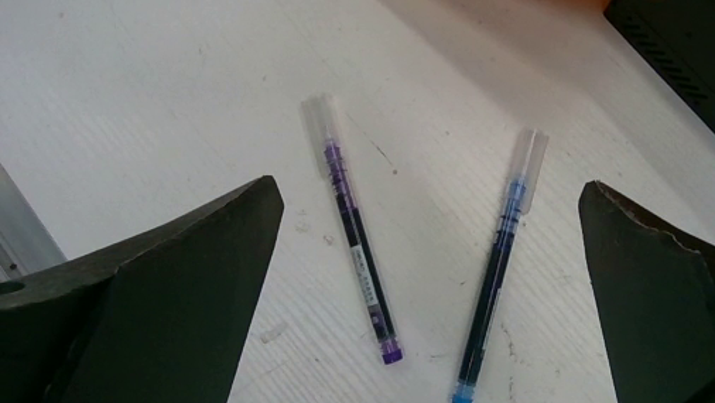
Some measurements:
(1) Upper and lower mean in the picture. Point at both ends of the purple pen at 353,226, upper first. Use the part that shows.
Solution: 316,96 and 393,362
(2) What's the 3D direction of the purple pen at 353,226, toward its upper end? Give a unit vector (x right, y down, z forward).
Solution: x=-0.28, y=-0.93, z=0.23
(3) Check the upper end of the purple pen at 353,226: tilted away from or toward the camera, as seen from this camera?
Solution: away
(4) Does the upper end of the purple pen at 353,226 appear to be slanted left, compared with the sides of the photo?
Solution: yes
